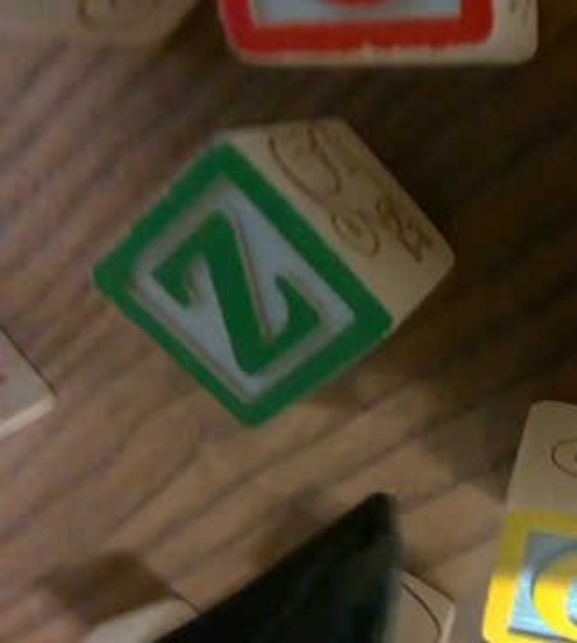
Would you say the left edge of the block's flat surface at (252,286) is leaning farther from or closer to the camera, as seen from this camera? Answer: Farther
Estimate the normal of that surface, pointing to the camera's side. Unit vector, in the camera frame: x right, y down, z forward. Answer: (-0.49, 0.36, -0.79)
